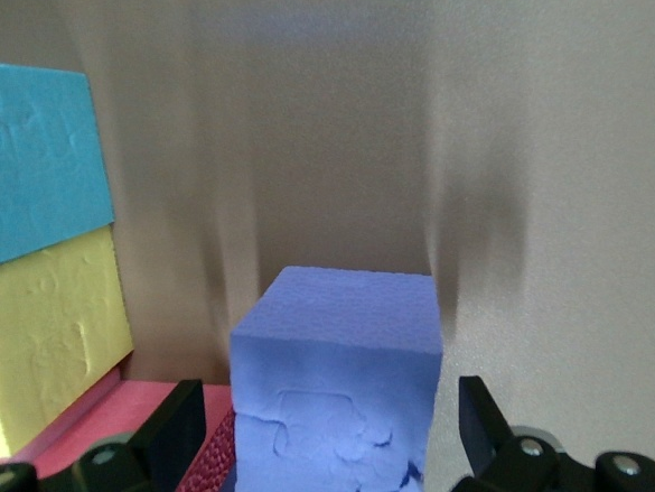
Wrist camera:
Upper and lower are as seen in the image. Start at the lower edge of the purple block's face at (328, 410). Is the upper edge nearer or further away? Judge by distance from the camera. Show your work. Normal (right, down, forward): (-0.18, 0.27, -0.95)
Result: Nearer
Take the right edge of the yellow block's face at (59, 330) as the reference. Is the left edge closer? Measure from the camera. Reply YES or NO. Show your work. Normal (right, down, forward): (0.98, -0.02, -0.17)
Result: YES
